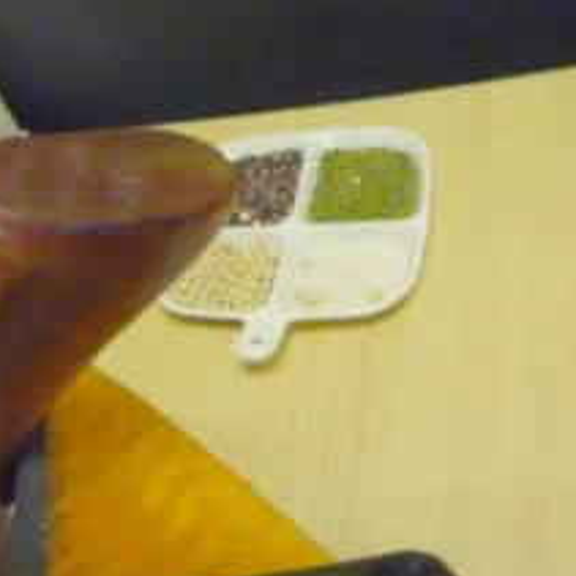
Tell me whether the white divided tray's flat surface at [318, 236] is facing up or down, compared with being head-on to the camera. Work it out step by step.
Normal (right, down, forward): x=-0.21, y=-0.61, z=-0.77
Result: Up

